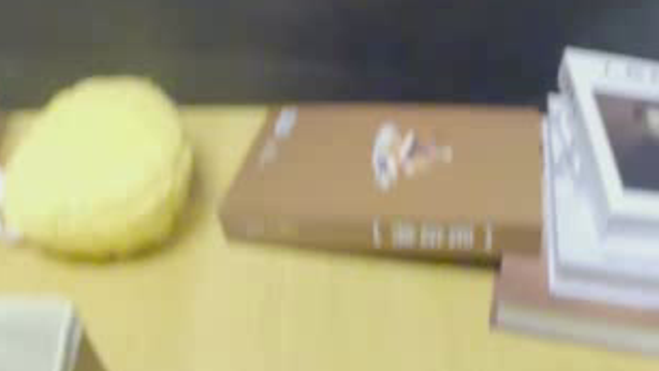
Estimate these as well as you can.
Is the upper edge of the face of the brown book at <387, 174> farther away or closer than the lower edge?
Farther away.
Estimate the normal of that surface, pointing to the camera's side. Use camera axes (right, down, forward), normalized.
[-0.14, -0.77, -0.62]
